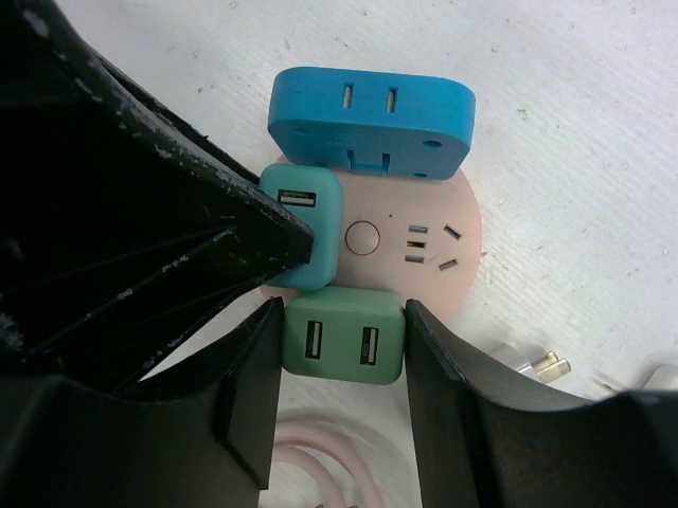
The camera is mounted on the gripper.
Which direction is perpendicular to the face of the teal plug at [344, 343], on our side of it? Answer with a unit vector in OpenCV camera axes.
[-0.14, 0.04, -0.99]
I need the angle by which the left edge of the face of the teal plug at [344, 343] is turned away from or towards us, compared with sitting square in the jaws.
away by 6°
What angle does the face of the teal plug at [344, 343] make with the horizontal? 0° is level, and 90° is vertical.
3°
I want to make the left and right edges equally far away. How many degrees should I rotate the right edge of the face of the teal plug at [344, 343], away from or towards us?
turn it away from us by 7°
